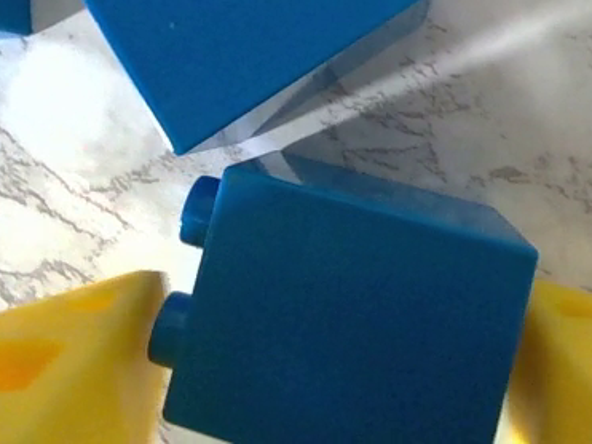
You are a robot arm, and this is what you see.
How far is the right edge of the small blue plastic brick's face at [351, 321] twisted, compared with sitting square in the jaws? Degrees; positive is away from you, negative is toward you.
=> -1
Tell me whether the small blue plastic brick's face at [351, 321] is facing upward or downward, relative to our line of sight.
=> Down.
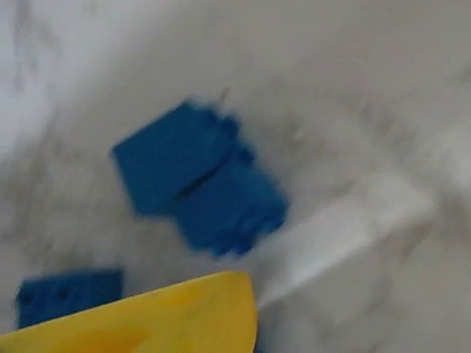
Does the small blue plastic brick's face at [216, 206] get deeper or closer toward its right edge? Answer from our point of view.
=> Closer.
